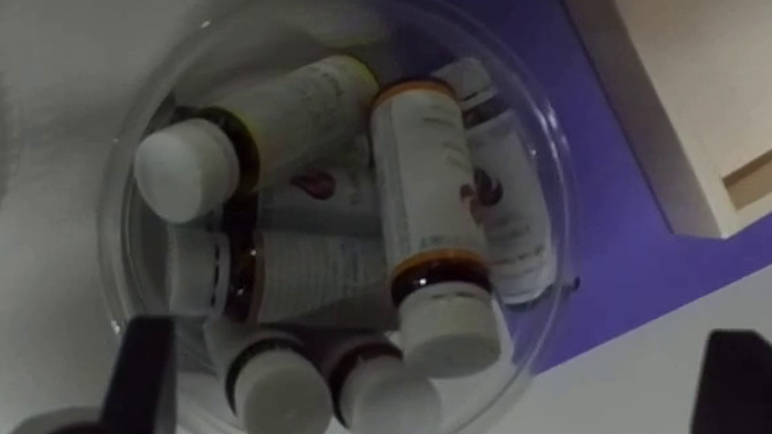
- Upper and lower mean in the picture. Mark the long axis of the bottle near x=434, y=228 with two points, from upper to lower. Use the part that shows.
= x=412, y=80 and x=456, y=377
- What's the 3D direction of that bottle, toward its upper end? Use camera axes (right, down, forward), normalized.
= x=-0.10, y=-0.82, z=0.56
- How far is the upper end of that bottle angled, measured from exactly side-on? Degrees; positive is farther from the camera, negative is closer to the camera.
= 34
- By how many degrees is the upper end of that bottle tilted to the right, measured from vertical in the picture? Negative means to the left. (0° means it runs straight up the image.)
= -9
